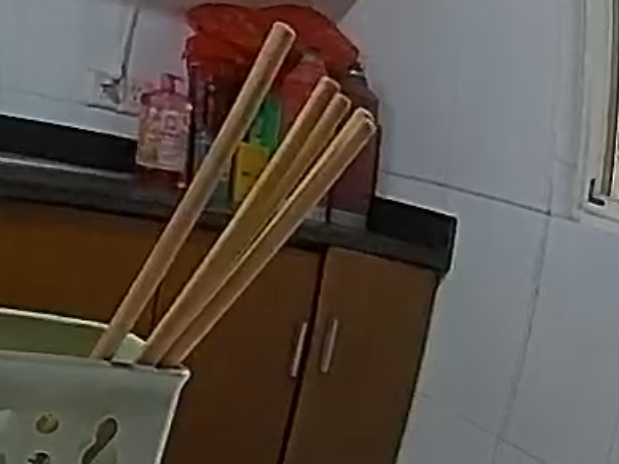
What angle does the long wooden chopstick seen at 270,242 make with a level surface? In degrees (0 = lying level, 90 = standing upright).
62°
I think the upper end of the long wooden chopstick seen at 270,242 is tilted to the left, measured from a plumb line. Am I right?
No
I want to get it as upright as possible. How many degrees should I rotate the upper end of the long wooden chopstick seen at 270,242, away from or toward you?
Turn it 3° toward me
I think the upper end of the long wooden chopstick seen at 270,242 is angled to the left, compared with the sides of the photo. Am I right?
No
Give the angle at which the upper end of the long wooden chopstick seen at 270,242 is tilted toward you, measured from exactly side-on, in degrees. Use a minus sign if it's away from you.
0
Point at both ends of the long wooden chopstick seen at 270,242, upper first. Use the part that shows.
368,111 and 164,370
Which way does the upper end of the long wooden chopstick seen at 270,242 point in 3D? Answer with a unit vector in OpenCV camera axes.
(0.66, -0.75, 0.04)
